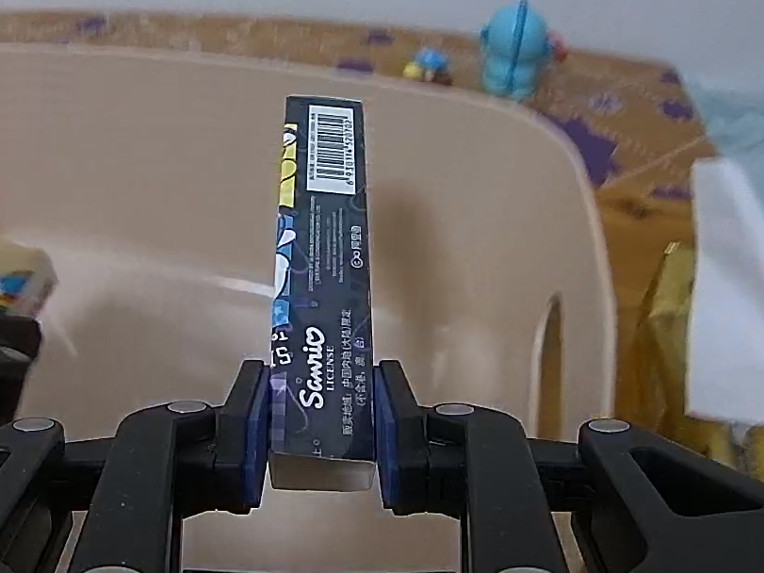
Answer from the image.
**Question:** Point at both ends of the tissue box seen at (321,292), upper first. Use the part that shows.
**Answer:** (324,96) and (319,488)

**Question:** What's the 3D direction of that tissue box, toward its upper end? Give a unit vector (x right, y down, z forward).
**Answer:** (-0.04, -0.82, 0.57)

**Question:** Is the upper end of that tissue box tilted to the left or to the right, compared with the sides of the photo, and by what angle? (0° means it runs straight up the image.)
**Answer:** To the right by 1 degree.

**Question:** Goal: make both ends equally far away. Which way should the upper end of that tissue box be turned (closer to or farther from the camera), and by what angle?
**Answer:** Turn it closer to the camera by 37 degrees.

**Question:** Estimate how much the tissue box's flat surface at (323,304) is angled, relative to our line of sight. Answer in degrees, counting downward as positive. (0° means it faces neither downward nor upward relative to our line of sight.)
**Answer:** -33

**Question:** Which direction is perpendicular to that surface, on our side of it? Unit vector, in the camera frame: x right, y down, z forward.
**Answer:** (0.13, -0.57, -0.81)

